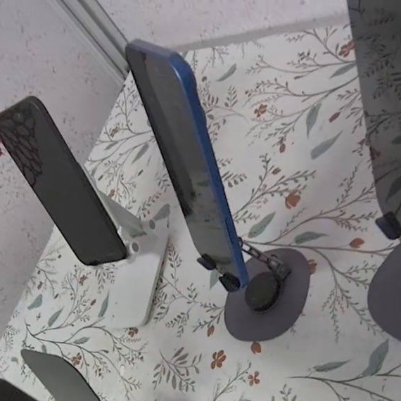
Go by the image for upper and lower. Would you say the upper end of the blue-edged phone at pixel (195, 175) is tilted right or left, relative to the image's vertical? Left
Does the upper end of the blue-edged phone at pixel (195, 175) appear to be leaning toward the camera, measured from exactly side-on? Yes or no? Yes
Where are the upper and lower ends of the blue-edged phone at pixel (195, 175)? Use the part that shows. (148, 33) and (233, 292)
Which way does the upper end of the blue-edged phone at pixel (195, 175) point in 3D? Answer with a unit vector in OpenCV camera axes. (-0.32, -0.83, -0.46)
